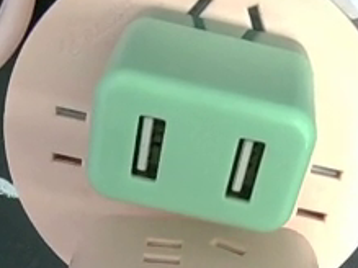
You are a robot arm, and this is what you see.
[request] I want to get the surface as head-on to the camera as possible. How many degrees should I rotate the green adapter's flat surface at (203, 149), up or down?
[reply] turn it up by 21 deg
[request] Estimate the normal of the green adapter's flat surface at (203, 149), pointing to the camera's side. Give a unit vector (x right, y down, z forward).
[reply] (-0.14, 0.33, -0.93)
